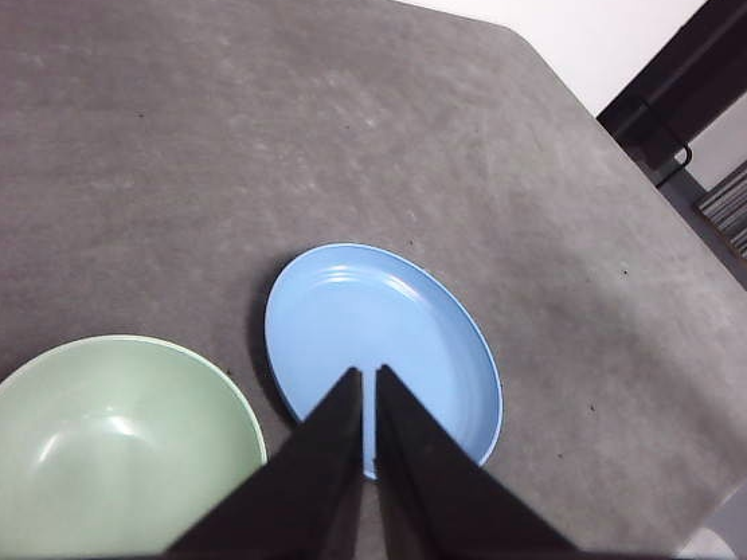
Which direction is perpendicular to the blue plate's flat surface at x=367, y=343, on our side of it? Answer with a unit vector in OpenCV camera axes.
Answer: [0.49, -0.58, -0.65]
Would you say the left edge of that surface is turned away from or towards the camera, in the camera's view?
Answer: towards
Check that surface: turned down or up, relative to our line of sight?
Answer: up
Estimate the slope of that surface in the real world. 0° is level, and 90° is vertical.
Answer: 1 degree
